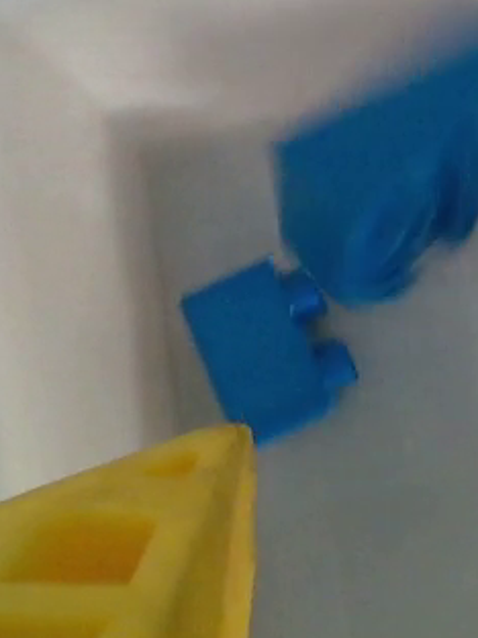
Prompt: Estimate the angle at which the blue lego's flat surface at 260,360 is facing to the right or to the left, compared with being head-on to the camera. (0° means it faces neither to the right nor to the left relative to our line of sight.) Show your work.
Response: Normal (right, down, forward): x=-0.13, y=-0.05, z=-0.99
Result: 6 degrees left

